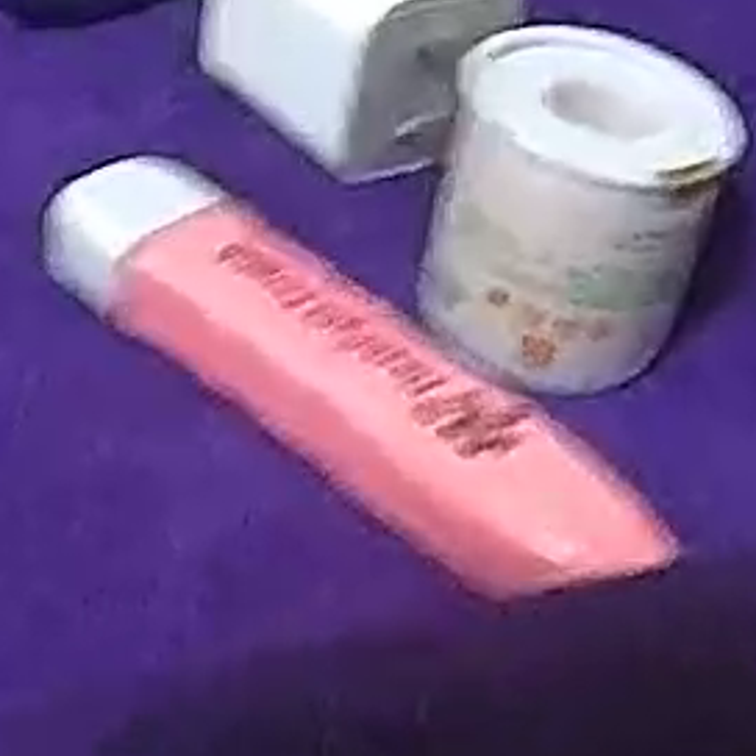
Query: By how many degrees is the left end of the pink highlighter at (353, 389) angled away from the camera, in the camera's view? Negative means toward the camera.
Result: 26
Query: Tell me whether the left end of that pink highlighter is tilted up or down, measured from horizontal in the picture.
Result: Up
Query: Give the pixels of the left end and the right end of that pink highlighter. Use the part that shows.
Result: (63, 184) and (635, 607)
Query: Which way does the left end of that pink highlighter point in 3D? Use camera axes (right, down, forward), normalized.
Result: (-0.74, -0.54, 0.41)
